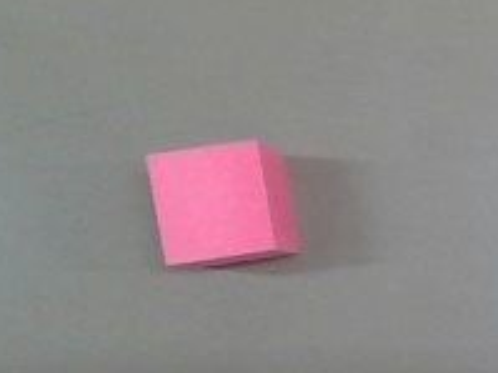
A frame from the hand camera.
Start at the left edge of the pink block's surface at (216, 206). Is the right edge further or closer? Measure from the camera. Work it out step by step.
Normal (right, down, forward): [-0.33, -0.07, -0.94]
Result: closer
